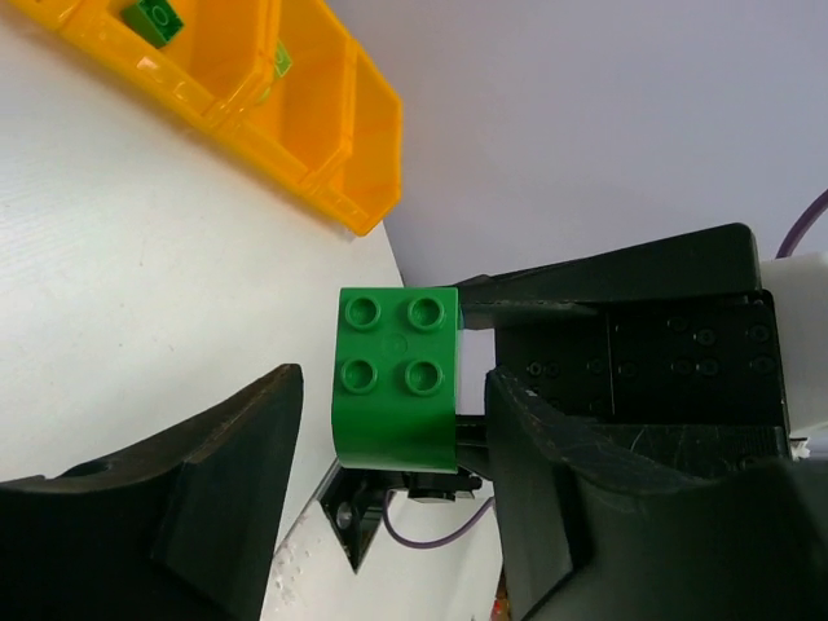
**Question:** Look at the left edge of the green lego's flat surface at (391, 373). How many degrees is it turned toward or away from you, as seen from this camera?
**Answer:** 8° away

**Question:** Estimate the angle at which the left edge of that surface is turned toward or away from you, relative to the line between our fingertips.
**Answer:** 5° away

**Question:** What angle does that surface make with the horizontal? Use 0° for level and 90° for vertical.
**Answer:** 69°

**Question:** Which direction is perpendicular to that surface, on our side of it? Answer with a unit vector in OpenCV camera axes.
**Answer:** x=-0.09, y=-0.26, z=-0.96

